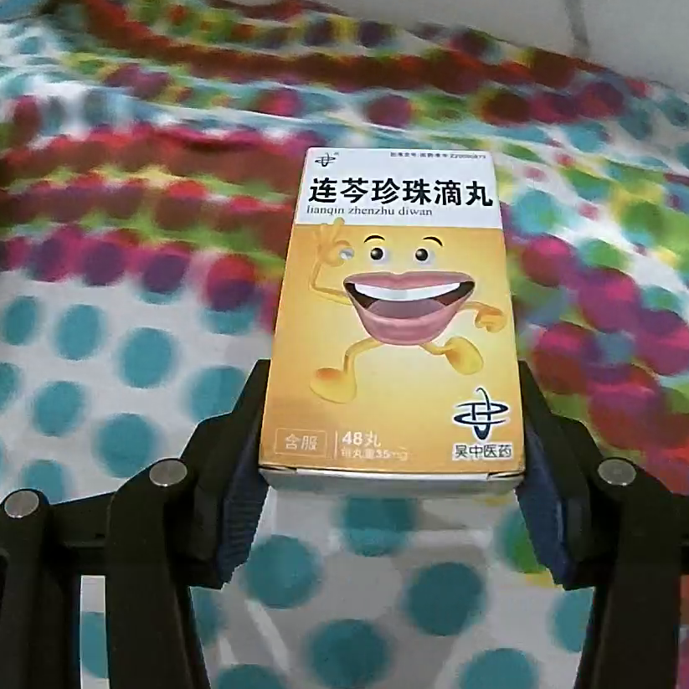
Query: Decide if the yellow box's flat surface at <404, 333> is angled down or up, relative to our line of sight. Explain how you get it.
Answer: Normal (right, down, forward): x=-0.09, y=-0.42, z=-0.90
Result: up
